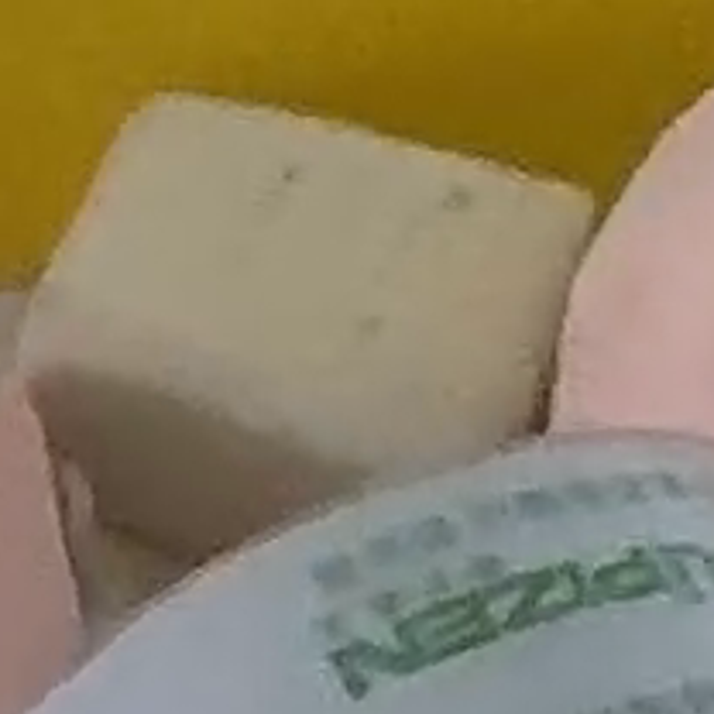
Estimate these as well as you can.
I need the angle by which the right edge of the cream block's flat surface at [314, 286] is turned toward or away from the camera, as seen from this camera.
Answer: away from the camera by 7°
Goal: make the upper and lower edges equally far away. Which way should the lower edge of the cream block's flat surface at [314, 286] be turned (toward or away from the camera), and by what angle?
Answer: turn it away from the camera by 43°
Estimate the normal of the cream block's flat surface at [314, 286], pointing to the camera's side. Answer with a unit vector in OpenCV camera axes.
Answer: [0.10, -0.65, -0.75]
